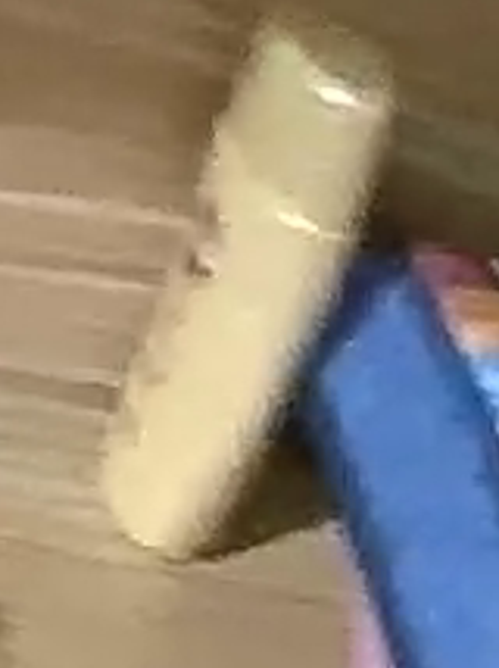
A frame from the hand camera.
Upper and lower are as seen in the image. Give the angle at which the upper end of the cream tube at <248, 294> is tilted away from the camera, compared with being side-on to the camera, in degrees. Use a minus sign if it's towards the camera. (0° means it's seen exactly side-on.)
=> -29
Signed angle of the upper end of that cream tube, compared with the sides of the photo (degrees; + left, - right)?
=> -20
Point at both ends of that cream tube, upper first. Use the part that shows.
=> <338, 30> and <143, 553>
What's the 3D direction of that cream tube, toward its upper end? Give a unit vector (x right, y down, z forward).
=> [0.34, -0.80, -0.49]
